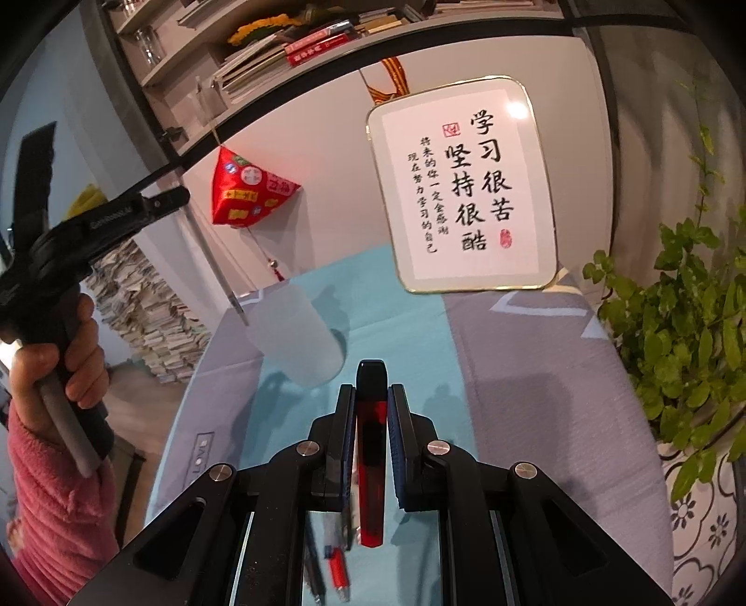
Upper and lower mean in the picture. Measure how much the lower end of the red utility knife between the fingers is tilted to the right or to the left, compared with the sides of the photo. To the right by 1 degree.
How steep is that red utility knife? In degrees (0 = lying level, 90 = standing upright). 38 degrees.
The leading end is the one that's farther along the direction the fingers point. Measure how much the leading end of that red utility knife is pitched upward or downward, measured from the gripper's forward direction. Upward by 70 degrees.
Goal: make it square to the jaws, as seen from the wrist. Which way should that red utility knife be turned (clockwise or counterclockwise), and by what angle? Turn it clockwise by 1 degree.
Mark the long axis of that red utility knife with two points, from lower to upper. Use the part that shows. (373, 547) and (370, 360)
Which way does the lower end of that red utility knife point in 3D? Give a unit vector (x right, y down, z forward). x=0.01, y=0.99, z=-0.15
